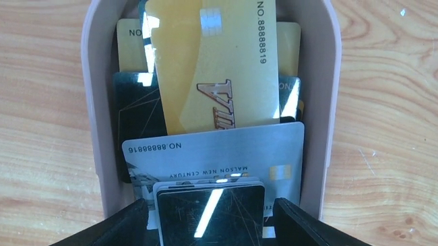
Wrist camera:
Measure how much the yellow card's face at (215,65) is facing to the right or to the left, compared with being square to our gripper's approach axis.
5 degrees right
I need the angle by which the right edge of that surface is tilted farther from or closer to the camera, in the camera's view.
5 degrees farther
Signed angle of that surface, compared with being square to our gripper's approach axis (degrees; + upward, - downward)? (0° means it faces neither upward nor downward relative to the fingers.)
33
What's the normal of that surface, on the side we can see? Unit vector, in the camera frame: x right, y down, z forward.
(0.09, 0.16, -0.98)
